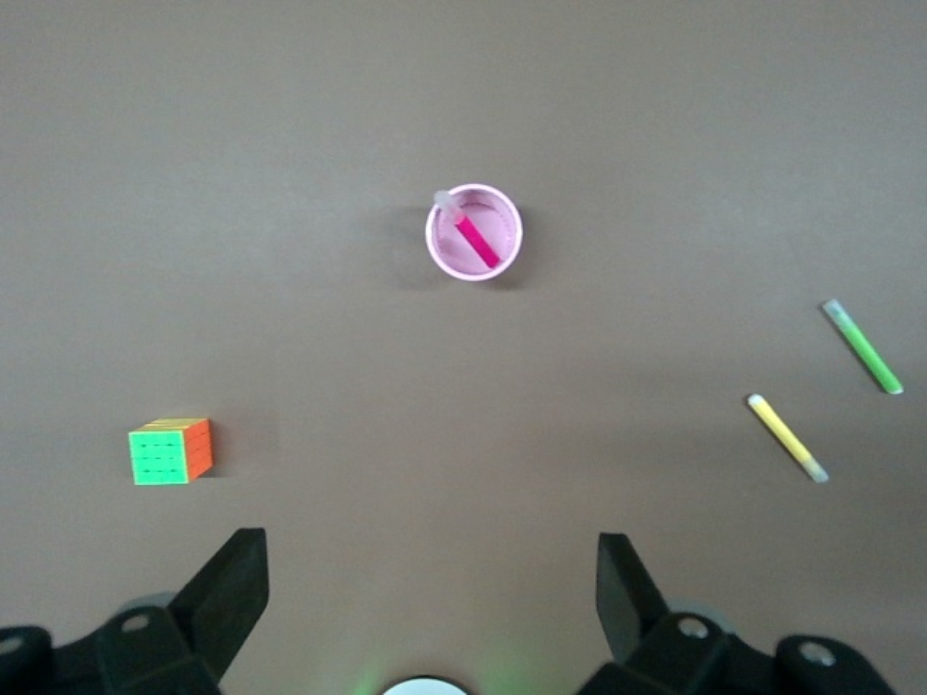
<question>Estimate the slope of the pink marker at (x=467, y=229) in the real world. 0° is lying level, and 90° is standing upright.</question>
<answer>49°</answer>
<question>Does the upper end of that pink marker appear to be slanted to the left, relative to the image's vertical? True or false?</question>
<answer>true</answer>
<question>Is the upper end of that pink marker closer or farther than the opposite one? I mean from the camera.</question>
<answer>closer</answer>
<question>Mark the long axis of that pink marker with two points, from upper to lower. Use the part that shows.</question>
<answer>(x=437, y=191) and (x=496, y=265)</answer>
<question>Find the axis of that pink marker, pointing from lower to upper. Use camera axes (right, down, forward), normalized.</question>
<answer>(-0.45, -0.40, -0.80)</answer>
